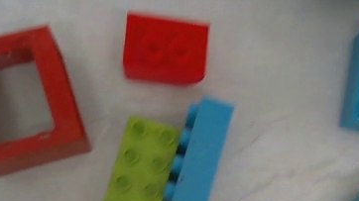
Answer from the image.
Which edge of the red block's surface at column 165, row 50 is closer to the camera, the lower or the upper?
Lower
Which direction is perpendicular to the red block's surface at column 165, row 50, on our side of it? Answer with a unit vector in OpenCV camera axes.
[0.07, -0.29, -0.95]
